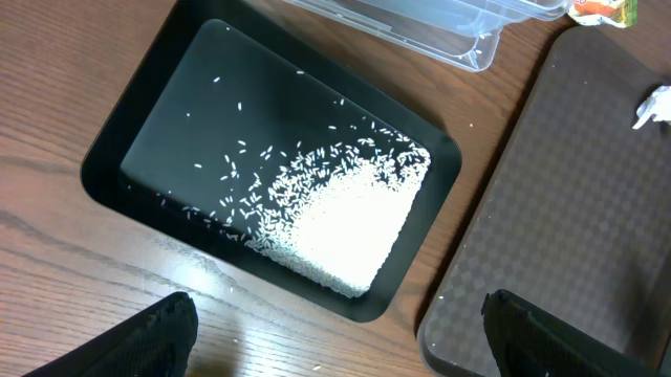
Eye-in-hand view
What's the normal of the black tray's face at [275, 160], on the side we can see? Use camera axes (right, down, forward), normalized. (0.21, 0.06, -0.98)
